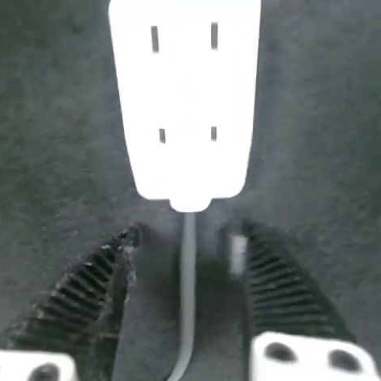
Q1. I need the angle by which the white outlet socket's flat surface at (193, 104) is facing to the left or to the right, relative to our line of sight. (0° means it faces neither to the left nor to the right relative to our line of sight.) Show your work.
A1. Normal (right, down, forward): [0.08, 0.49, -0.87]
Result: to the right by 5 degrees

